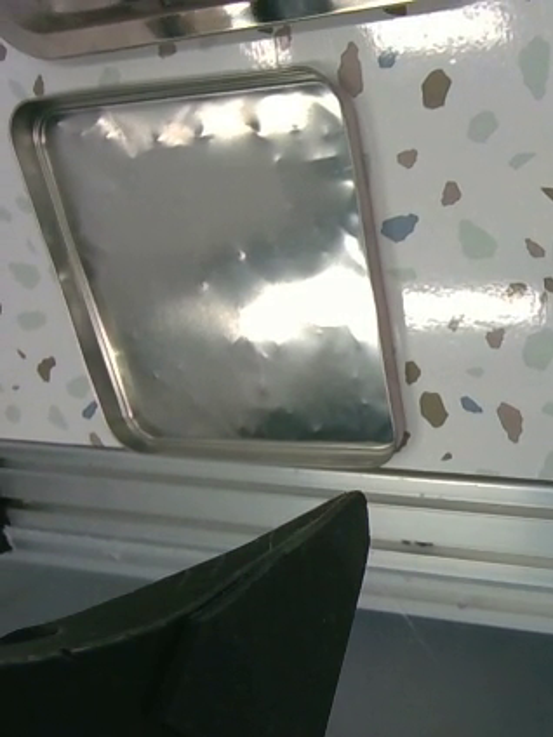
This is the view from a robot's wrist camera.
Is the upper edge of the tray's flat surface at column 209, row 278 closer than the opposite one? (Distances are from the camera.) Yes
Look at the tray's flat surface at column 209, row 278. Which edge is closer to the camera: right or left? Right
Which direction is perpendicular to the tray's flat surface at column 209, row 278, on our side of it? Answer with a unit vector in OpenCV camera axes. (-0.58, 0.30, -0.75)
